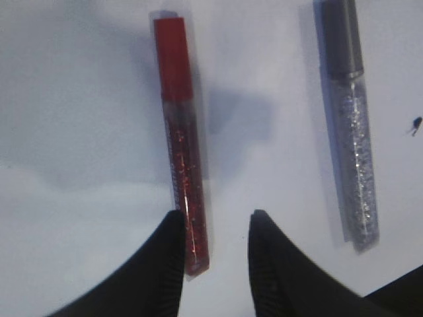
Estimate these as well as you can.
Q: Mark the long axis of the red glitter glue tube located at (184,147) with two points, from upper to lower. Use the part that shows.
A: (168,18) and (201,274)
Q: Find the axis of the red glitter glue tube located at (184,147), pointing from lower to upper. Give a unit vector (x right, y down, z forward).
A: x=-0.09, y=-0.92, z=-0.38
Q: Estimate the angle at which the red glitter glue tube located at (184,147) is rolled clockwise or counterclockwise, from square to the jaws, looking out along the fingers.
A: counterclockwise by 6 degrees
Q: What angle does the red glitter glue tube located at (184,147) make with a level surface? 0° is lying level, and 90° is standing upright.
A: 1 degree
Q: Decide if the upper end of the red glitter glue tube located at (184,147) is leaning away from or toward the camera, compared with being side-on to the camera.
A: toward the camera
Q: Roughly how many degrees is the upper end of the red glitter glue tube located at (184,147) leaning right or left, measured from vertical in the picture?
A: left by 7 degrees
